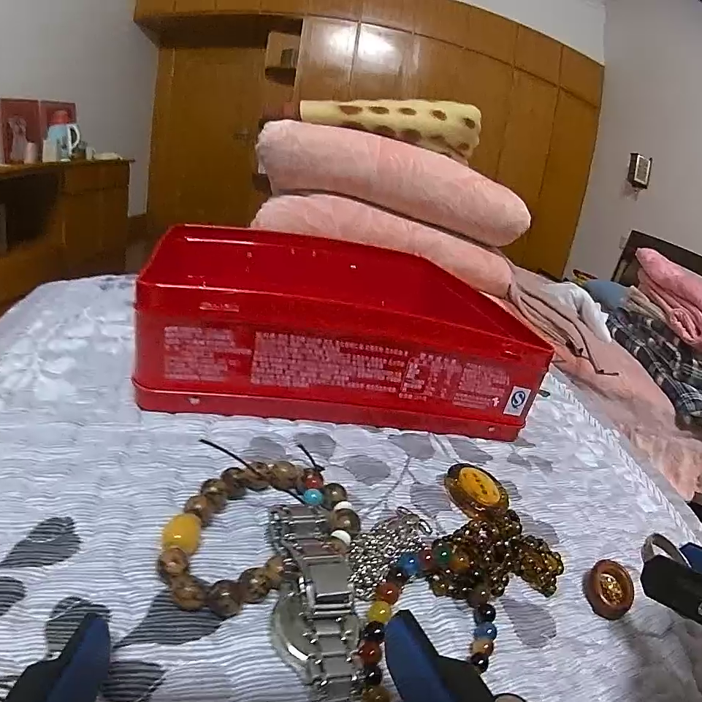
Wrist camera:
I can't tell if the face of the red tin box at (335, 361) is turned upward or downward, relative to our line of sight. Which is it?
Down
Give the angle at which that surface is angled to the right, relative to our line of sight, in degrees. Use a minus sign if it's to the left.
14
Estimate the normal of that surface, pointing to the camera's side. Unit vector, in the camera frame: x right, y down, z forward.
x=0.26, y=0.39, z=-0.88
